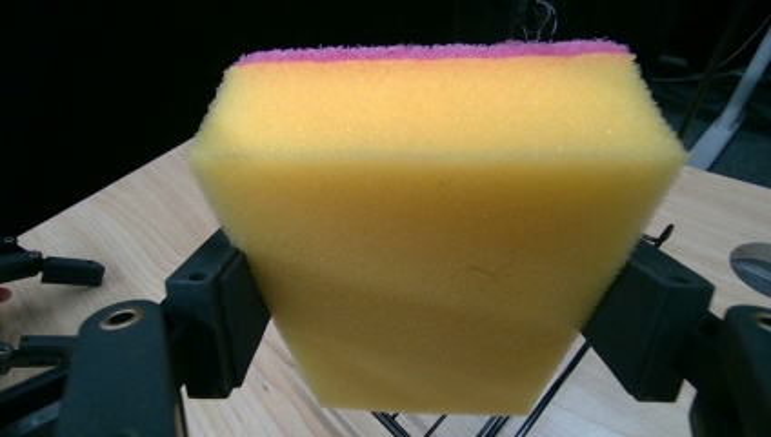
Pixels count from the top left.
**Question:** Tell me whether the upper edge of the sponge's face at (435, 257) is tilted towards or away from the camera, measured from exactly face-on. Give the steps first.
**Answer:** Normal (right, down, forward): [-0.08, 0.74, -0.66]
Result: Towards the camera

